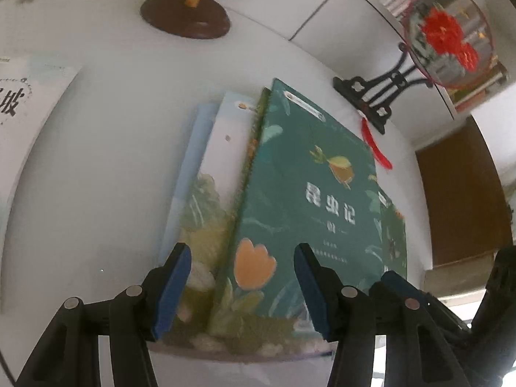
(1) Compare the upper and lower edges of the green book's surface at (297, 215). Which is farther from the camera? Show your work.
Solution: Normal (right, down, forward): [0.48, -0.33, -0.81]
Result: Upper.
